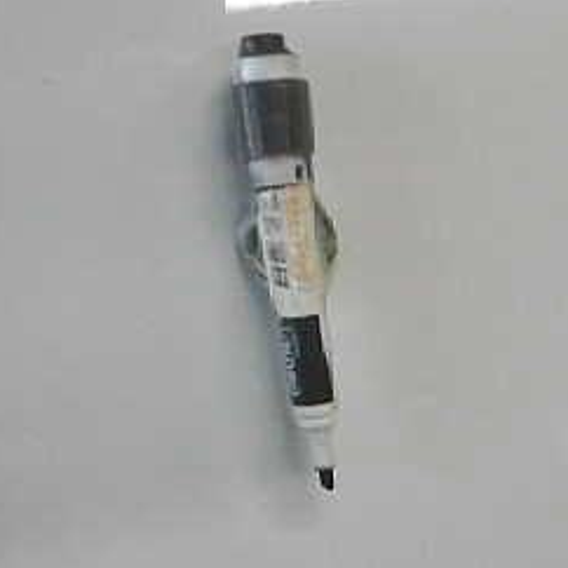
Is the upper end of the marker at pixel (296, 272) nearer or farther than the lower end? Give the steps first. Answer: Ends: upper (266, 33); lower (323, 490)
Axis, lower to upper (right, down, forward): (-0.11, -0.98, -0.15)
Result: nearer
